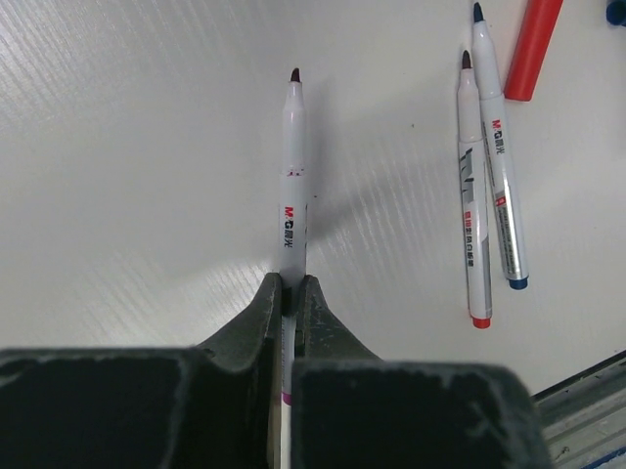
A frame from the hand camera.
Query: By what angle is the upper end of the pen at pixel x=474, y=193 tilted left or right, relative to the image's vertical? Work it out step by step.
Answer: Ends: upper x=466, y=51; lower x=480, y=328
Result: 3° left
